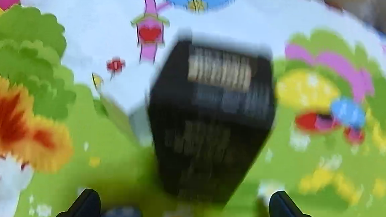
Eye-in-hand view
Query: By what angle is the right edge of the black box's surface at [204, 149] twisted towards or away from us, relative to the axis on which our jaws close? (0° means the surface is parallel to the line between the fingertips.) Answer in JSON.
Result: {"direction": "towards", "degrees": 15}
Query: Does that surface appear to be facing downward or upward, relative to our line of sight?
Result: Down
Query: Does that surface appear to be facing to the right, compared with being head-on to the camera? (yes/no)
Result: No
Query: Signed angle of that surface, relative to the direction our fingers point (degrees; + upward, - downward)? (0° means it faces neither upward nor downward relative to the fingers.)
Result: -39
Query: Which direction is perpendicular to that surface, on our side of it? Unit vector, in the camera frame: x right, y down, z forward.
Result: x=-0.22, y=0.72, z=-0.66
